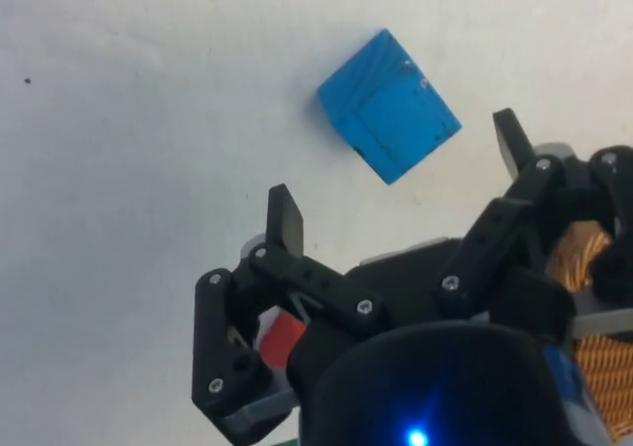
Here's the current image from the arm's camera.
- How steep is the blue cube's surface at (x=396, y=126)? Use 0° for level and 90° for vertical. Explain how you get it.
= Normal (right, down, forward): (0.10, 0.52, -0.85)
Up: (0.14, 0.55, -0.83)
Result: 3°
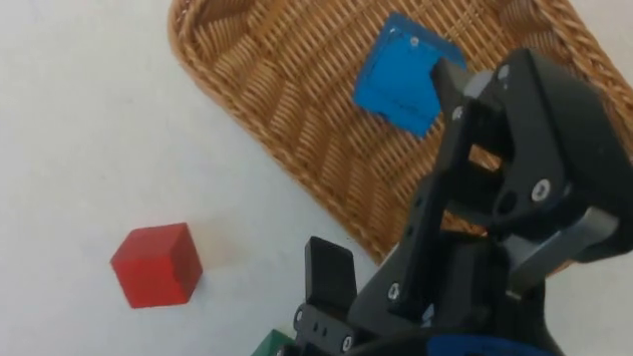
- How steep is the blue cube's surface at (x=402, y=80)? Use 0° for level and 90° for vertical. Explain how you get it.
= Normal (right, down, forward): (-0.12, 0.43, -0.89)
Up: (-0.10, 0.43, -0.90)
Result: 1°
